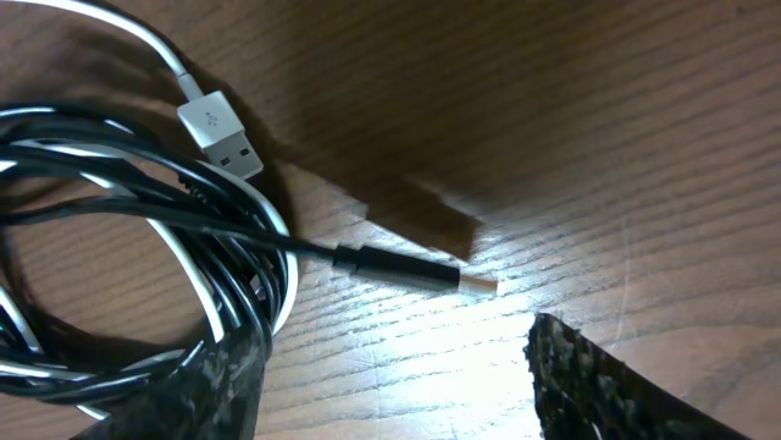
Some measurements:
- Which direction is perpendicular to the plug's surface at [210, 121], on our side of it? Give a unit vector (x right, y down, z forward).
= (0.27, -0.02, -0.96)
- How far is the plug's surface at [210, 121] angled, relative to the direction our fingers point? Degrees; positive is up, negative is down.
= 26
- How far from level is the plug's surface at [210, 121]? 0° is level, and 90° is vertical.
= 29 degrees
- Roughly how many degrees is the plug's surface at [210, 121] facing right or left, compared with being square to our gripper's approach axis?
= 17 degrees right
